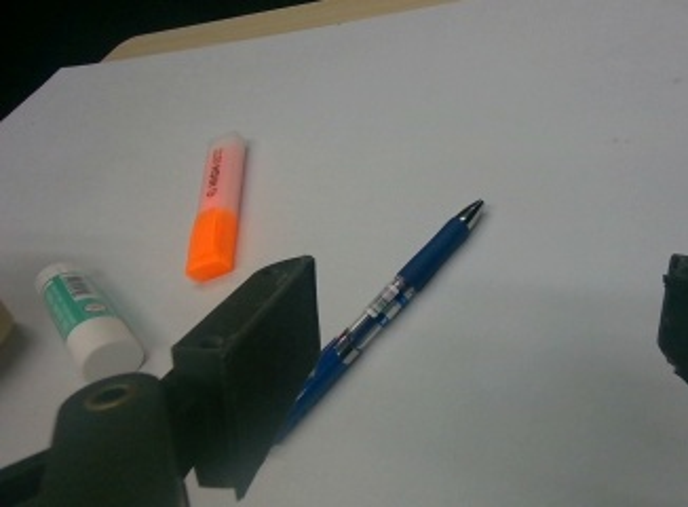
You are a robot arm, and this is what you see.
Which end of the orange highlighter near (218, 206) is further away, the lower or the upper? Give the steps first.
Ends: lower (207, 281); upper (229, 132)
Axis, upper to lower (right, down, forward): [0.06, 0.77, -0.64]
Result: upper
